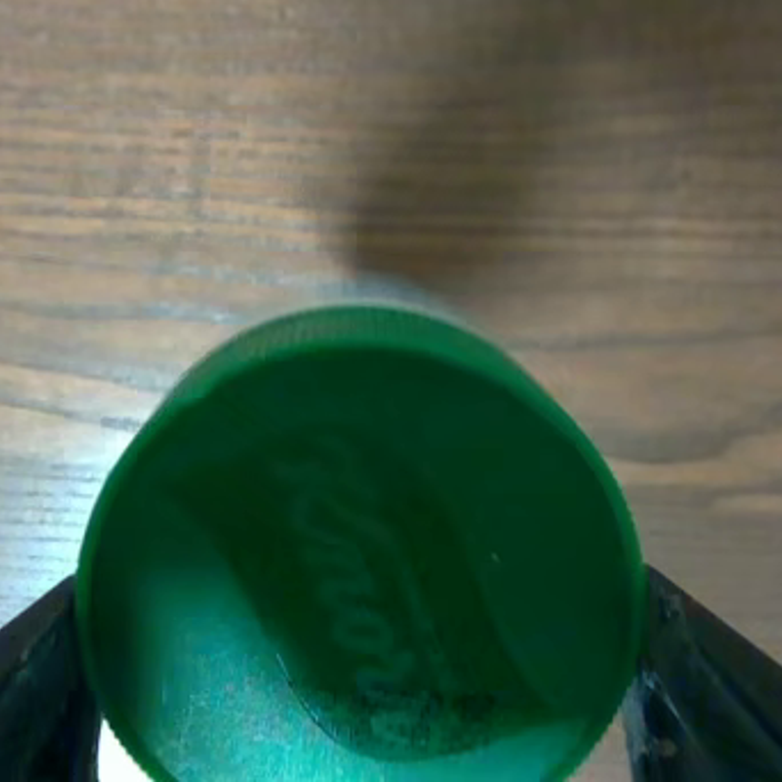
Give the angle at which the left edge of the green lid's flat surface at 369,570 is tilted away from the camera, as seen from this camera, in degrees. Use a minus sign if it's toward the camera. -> 0
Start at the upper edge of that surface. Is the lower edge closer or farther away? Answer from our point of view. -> Farther away
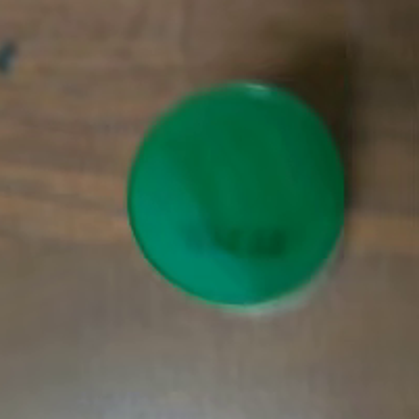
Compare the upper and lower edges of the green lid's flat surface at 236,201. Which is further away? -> Upper
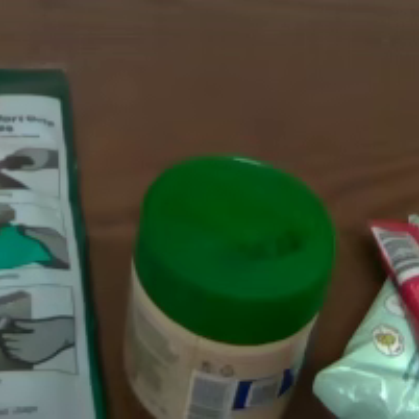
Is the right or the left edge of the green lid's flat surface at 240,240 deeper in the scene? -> Right
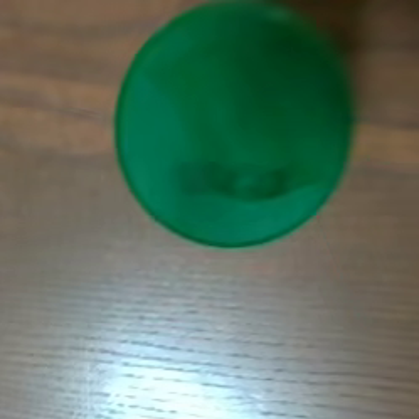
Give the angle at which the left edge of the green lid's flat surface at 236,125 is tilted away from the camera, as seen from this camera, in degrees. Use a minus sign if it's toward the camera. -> 4
